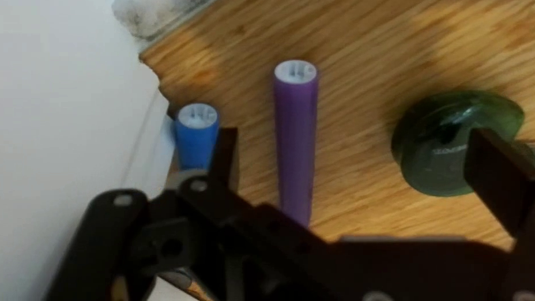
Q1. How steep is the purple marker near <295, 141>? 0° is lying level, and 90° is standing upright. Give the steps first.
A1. Ends: lower <296, 226>; upper <294, 60>
Axis, upper to lower (right, down, forward): x=0.05, y=0.71, z=0.70
Up: x=-0.01, y=0.71, z=-0.70
Result: 0°

